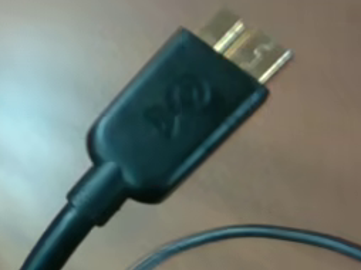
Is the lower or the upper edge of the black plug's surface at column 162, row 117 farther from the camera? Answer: upper
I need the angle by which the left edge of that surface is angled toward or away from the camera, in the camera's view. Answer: 3° toward
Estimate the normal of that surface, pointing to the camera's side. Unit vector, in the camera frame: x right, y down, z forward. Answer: x=0.09, y=-0.17, z=-0.98
